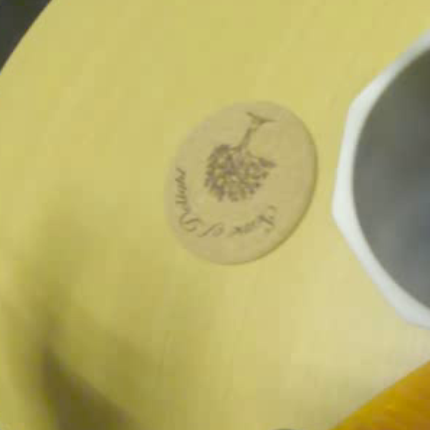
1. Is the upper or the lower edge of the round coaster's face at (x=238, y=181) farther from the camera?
upper
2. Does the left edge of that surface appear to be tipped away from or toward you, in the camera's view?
away
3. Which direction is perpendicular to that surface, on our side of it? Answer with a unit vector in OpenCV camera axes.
[-0.57, -0.31, -0.76]
